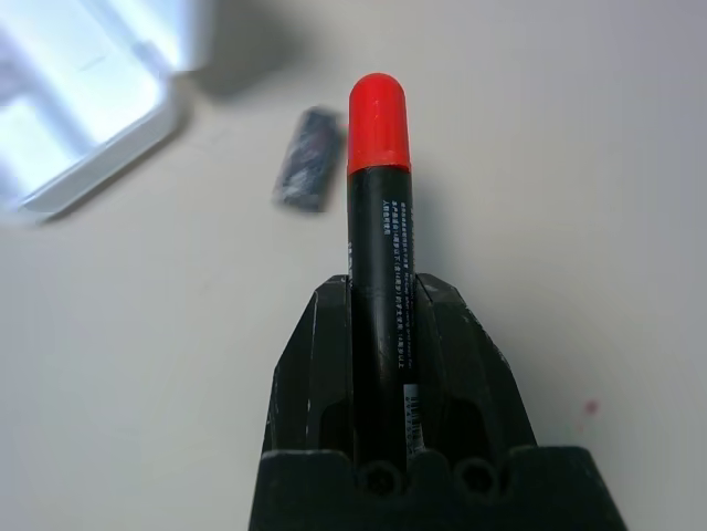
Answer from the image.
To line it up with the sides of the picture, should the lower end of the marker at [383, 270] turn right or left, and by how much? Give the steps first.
Ends: lower [389, 470]; upper [376, 73]
Result: turn it 2° left
